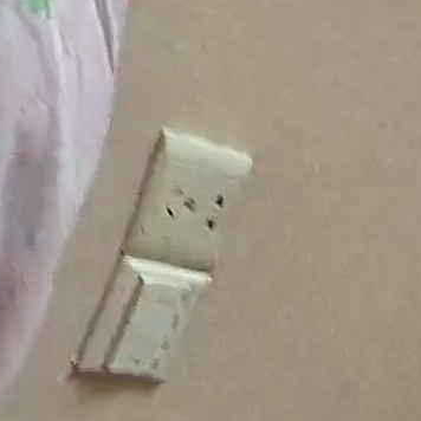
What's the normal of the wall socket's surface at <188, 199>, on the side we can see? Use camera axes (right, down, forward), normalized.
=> (0.61, 0.38, -0.69)
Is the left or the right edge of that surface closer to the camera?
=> the left edge
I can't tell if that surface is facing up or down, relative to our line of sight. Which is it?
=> down
